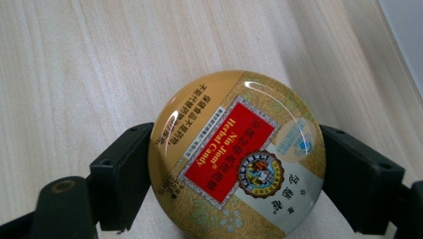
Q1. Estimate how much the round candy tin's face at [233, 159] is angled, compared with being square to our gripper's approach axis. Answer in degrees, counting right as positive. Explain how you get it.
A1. Normal (right, down, forward): x=0.00, y=-0.13, z=-0.99
Fingers: x=-0.01, y=-0.31, z=0.95
Result: -1

